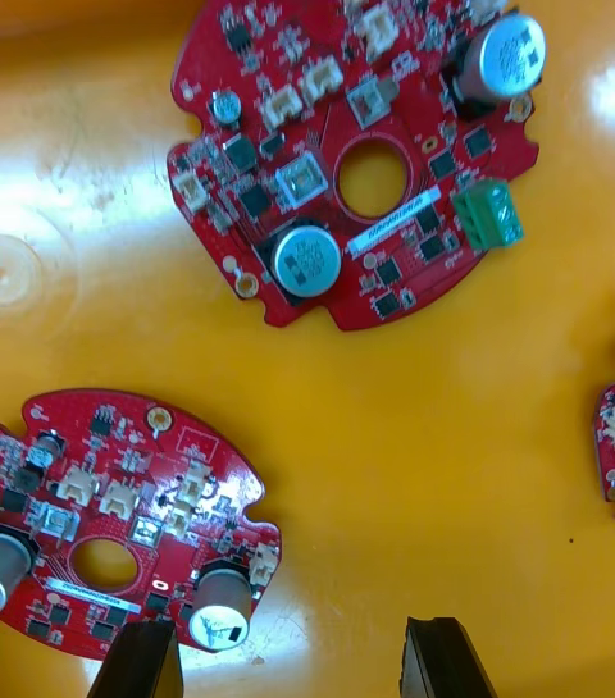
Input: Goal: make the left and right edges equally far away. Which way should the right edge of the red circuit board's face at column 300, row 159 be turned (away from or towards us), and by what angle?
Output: Turn it 10° towards us.
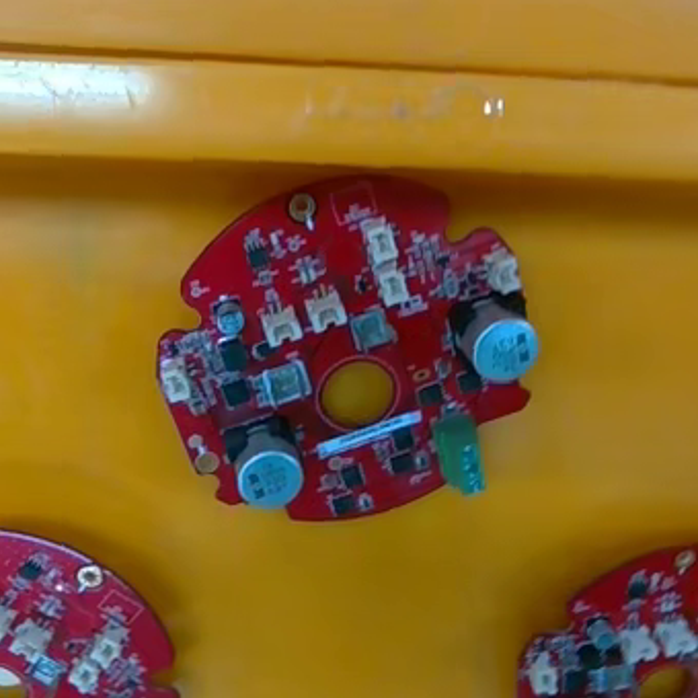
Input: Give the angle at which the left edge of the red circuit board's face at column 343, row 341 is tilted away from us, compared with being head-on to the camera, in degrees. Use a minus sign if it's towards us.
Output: -12
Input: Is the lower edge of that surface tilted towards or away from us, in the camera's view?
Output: Away from us.
